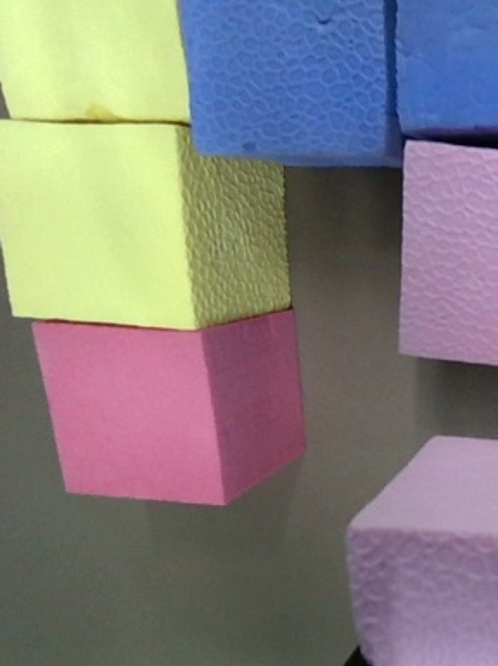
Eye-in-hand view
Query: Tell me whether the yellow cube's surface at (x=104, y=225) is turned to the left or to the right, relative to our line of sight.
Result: To the left.
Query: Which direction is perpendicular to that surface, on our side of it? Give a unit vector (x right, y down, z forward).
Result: [-0.53, 0.13, -0.84]
